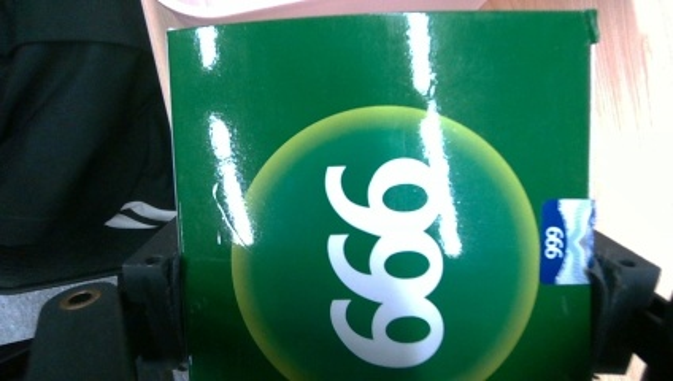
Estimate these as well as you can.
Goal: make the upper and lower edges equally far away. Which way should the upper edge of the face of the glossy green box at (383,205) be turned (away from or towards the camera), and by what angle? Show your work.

Normal (right, down, forward): [-0.04, 0.08, -1.00]
Result: Turn it away from the camera by 7 deg

